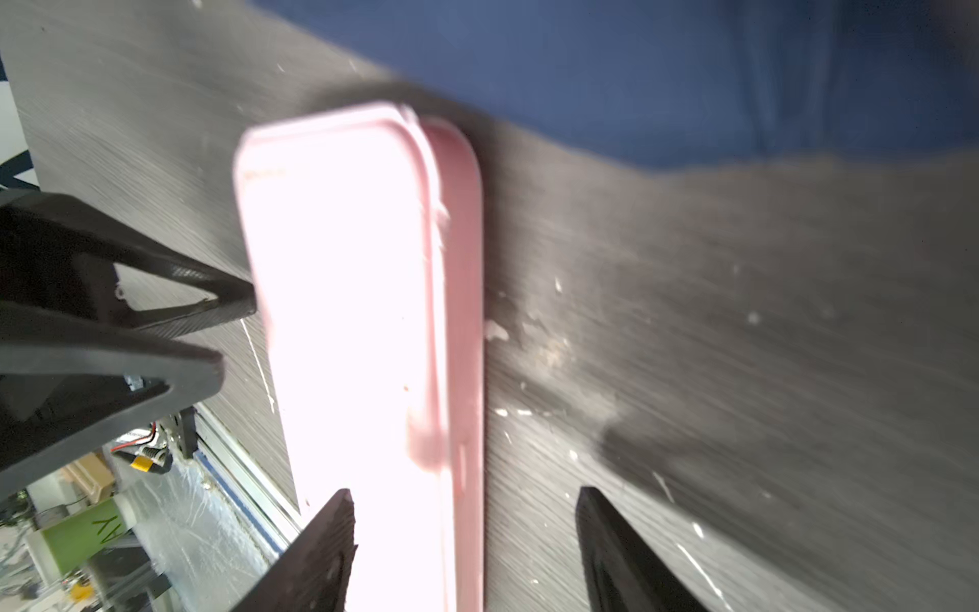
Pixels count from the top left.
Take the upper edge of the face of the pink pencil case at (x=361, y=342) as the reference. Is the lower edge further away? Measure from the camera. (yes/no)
Yes.
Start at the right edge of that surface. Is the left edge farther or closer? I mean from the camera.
Farther.
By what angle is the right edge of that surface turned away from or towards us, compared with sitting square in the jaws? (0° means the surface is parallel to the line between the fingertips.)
Towards by 31°.
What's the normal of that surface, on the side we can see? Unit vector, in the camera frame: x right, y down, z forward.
x=-0.47, y=0.28, z=-0.84
